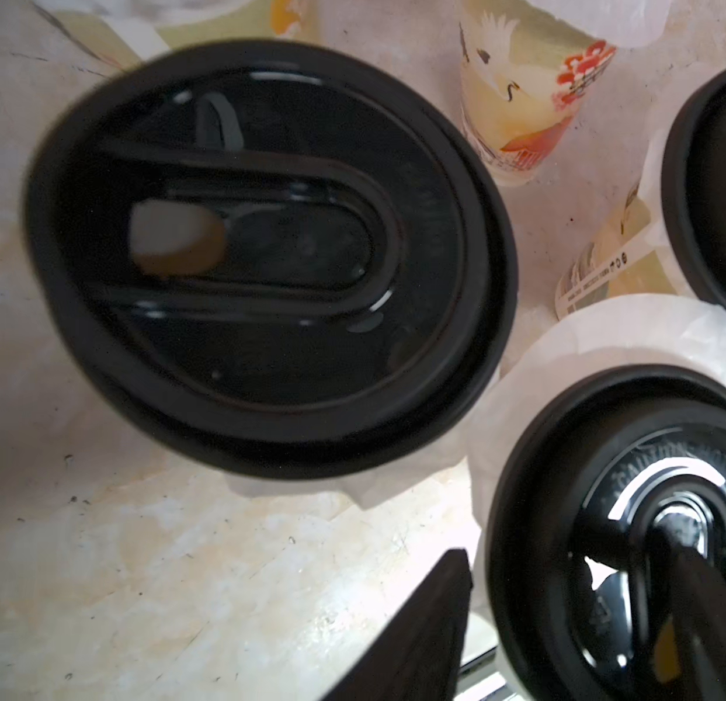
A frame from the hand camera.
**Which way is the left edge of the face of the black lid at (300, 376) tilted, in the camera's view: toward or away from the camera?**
Away

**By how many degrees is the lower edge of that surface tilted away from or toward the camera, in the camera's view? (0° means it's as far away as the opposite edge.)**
0 degrees

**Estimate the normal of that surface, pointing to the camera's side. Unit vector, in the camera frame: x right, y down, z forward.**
[-0.12, -0.05, -0.99]

